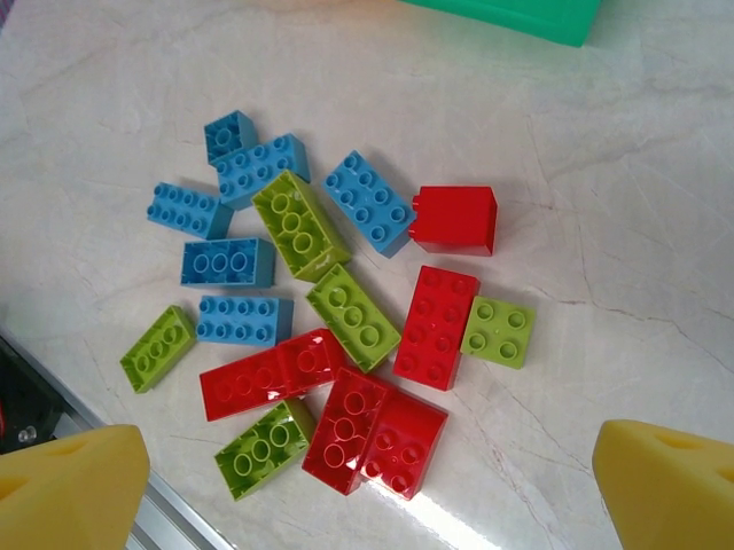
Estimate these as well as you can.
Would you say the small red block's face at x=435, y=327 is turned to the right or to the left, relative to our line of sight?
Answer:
To the left
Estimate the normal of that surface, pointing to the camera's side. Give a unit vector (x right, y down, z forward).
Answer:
[-0.38, -0.16, -0.91]
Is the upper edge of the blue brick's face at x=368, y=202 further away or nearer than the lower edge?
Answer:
Further away
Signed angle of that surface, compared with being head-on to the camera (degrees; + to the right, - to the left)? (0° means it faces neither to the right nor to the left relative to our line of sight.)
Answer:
-22
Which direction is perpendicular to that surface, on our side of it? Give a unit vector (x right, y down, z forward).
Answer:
[-0.36, -0.15, -0.92]
